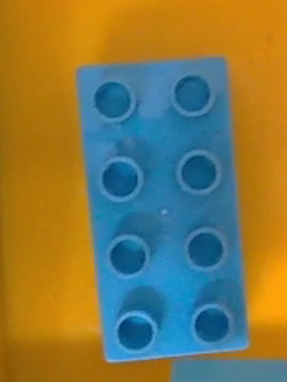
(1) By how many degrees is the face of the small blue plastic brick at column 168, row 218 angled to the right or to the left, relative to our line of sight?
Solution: Left by 4 degrees
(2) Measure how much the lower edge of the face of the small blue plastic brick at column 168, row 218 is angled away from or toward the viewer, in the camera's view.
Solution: Away by 6 degrees
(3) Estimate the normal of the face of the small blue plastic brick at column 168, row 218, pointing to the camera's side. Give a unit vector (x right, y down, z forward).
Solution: x=-0.11, y=0.06, z=-0.99
